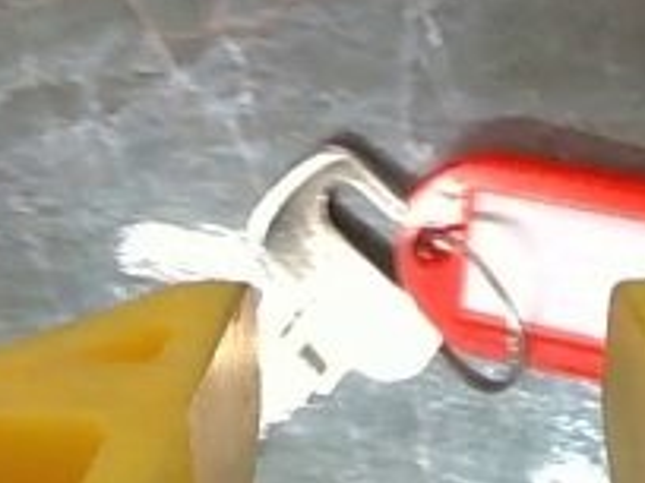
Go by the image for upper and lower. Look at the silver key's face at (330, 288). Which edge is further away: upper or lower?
Lower
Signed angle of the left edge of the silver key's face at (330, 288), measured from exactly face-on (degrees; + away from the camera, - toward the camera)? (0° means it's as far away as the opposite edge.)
26
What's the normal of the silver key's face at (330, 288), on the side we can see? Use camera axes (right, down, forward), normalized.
(-0.41, 0.36, -0.84)
